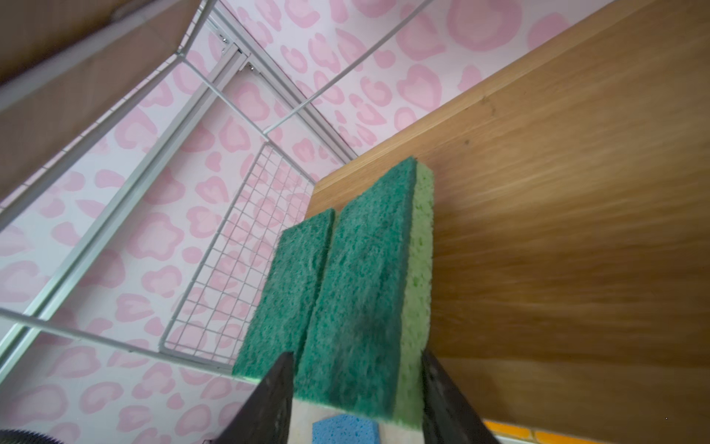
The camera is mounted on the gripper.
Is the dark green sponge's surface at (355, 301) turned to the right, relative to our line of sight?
no

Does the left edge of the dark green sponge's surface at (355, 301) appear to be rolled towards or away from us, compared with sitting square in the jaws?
away

